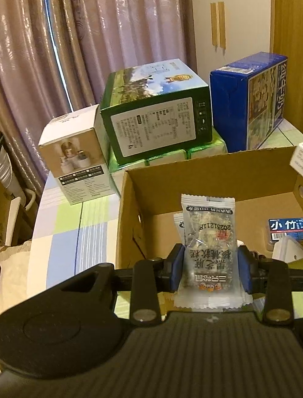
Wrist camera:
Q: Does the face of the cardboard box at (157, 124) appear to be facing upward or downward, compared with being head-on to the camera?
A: Downward
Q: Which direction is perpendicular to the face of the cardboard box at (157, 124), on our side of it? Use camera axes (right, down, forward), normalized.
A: (0.13, 0.68, -0.72)
